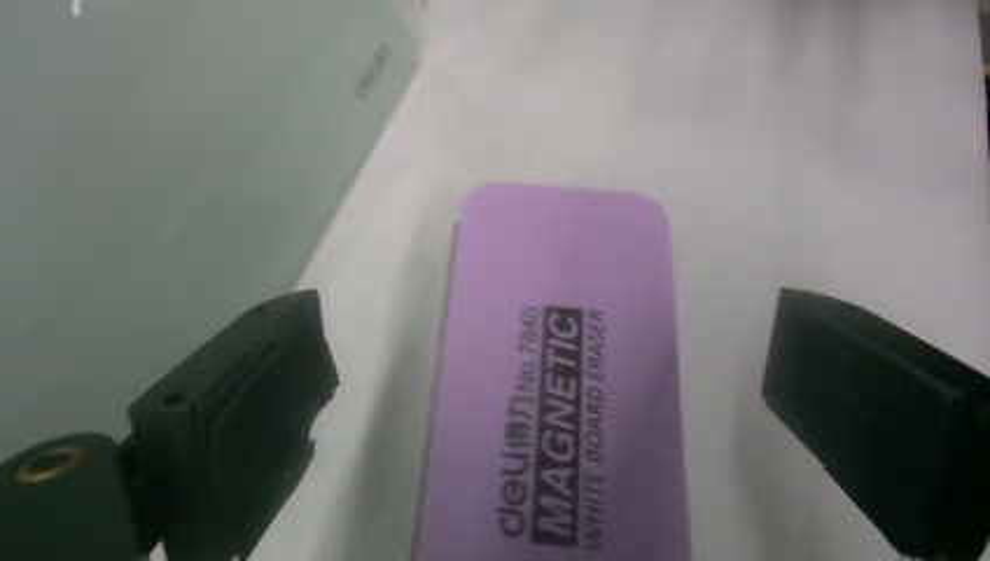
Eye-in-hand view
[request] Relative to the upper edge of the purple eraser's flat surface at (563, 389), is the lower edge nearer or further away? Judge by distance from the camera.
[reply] nearer
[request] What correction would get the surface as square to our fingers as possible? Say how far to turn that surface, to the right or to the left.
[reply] turn it 3° to the left
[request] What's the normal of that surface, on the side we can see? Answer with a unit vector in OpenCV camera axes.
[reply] [0.03, -0.42, -0.91]
